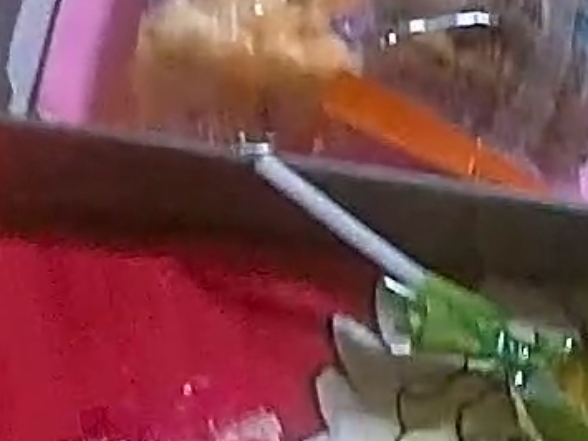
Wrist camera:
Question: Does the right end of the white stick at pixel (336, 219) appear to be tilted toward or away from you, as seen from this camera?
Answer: Away from me

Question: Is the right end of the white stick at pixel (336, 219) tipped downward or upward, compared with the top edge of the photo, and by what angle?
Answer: Downward by 37°

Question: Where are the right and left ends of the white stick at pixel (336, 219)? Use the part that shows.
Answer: (423, 285) and (248, 153)

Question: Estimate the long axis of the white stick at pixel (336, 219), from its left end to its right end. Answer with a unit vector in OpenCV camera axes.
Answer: (0.79, 0.59, 0.17)

